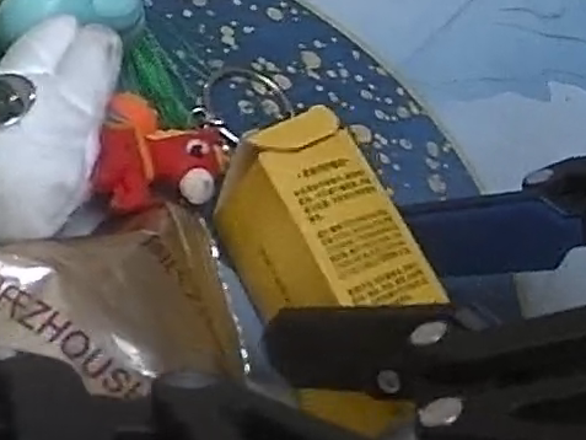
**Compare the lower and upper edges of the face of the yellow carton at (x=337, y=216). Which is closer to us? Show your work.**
Normal (right, down, forward): x=0.43, y=-0.51, z=-0.74
Result: lower

